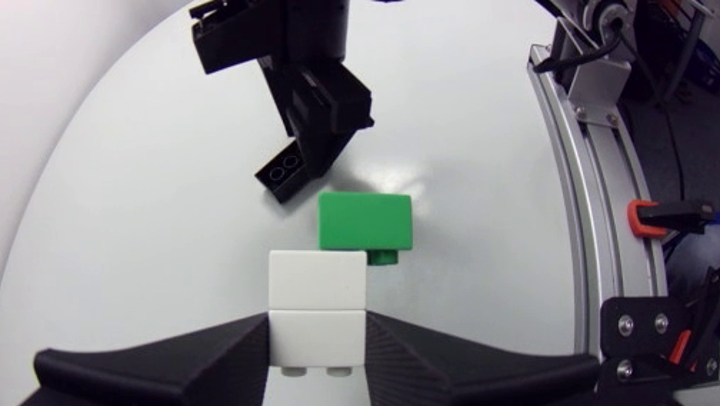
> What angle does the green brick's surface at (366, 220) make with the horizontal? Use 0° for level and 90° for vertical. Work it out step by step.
Normal (right, down, forward): (0.05, -0.25, -0.97)
Up: (-0.15, -0.48, -0.86)
Result: 19 degrees
